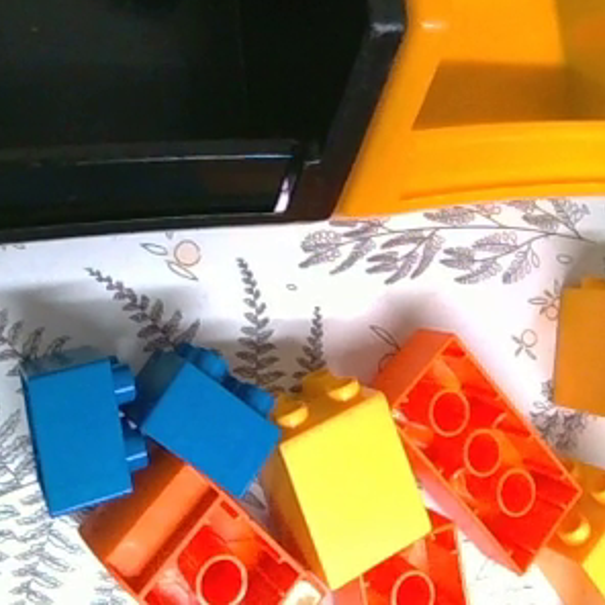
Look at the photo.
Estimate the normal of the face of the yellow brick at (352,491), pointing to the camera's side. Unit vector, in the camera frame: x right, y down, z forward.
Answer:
x=0.38, y=0.04, z=-0.92
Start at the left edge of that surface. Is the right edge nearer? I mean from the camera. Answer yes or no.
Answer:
no
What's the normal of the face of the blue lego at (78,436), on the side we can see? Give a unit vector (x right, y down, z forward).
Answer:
x=0.37, y=0.04, z=-0.93
